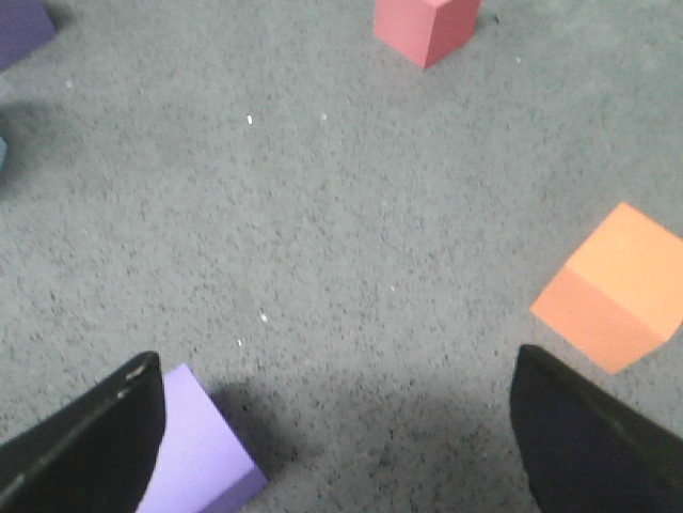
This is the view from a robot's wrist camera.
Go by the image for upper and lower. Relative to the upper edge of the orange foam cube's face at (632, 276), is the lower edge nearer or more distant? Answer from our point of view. Nearer
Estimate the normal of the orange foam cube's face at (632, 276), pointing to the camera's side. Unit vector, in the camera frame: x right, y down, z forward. [0.01, -0.49, -0.87]
